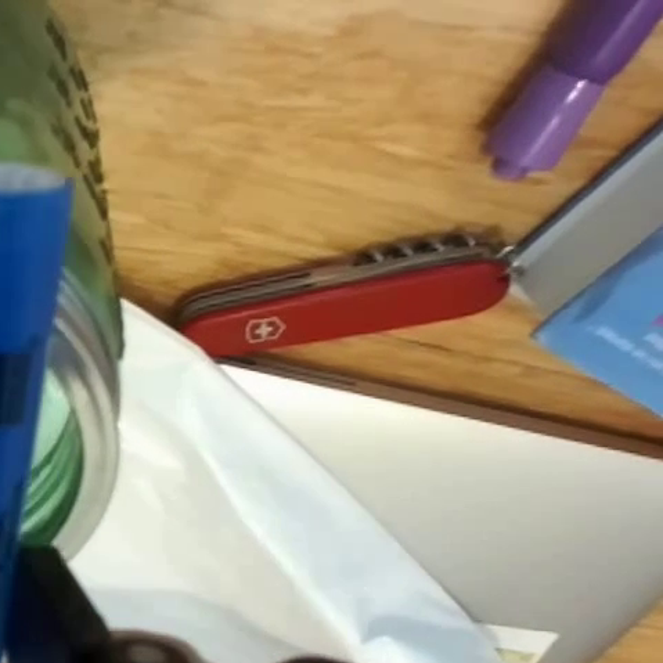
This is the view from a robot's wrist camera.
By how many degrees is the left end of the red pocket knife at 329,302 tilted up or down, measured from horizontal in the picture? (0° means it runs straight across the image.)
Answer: Down by 12°
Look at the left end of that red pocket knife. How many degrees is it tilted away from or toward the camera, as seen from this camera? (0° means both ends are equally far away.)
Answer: Toward by 11°
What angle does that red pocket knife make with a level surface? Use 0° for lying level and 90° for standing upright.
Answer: 2°
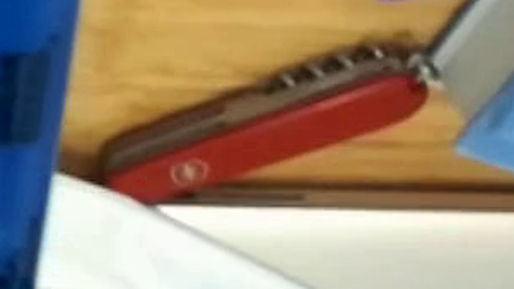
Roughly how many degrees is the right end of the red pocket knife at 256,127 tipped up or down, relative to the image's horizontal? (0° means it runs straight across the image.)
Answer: Up by 20°
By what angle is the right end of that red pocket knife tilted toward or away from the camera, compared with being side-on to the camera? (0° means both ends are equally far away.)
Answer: 0°
